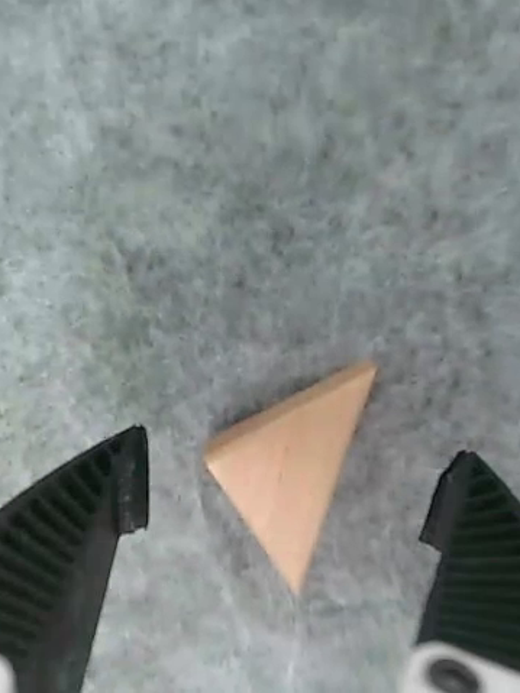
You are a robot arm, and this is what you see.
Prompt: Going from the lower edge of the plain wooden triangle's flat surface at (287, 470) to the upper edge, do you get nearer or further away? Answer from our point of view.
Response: nearer

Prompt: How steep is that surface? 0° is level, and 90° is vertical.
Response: 4 degrees

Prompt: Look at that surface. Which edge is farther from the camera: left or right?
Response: right

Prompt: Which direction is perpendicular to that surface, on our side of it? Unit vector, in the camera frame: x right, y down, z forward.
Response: (0.11, 0.31, -0.94)

